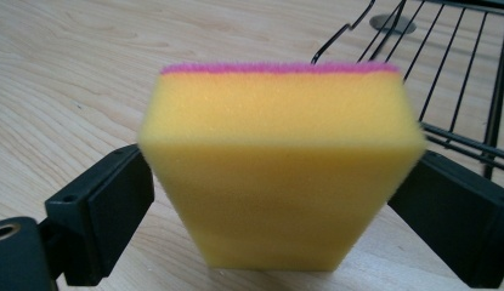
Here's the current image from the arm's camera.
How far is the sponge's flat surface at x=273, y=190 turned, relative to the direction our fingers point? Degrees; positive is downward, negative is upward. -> 32
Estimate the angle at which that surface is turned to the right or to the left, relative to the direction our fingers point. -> 4 degrees left
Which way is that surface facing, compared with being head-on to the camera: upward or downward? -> down
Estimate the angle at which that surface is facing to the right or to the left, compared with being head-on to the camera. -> 0 degrees
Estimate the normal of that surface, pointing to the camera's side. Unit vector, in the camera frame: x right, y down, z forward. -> (-0.05, 0.77, -0.64)
